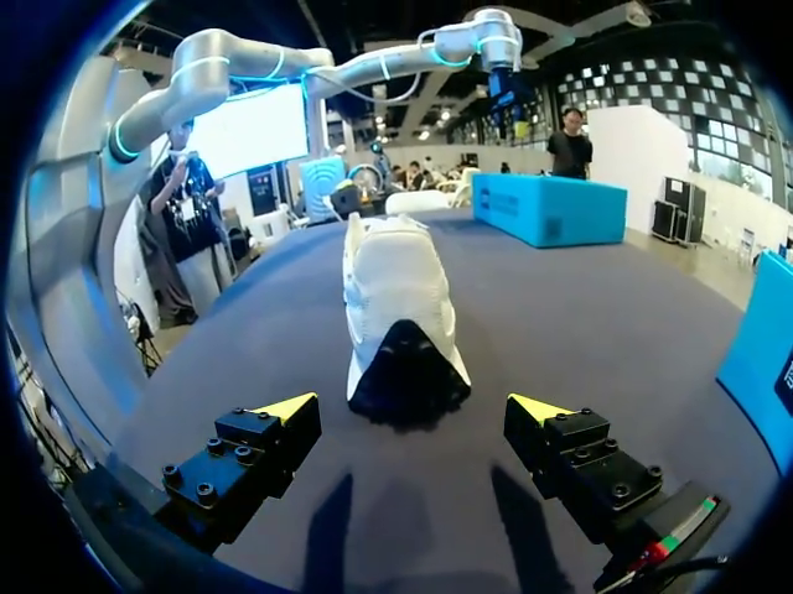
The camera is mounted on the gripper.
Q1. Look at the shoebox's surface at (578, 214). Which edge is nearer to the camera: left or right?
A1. the left edge

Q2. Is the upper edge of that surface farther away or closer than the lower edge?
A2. closer

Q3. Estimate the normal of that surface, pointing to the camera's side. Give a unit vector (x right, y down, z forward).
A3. x=0.10, y=0.45, z=-0.89

